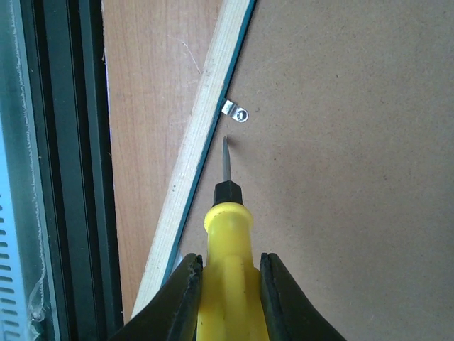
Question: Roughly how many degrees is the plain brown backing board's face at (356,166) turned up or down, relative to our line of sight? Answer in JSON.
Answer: {"direction": "down", "degrees": 10}

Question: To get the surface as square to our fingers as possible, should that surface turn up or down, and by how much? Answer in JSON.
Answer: {"turn": "down", "degrees": 17}

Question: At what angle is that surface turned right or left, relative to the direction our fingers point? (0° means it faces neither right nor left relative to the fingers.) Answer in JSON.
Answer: {"direction": "left", "degrees": 14}

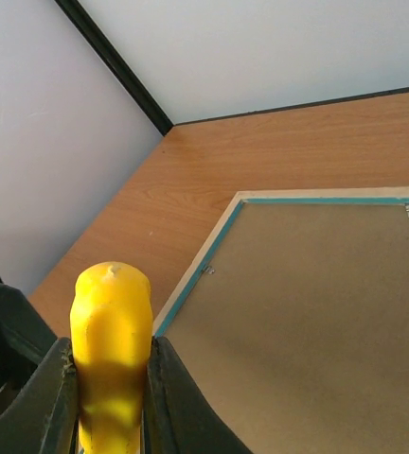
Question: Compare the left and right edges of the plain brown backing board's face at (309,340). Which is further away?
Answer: Left

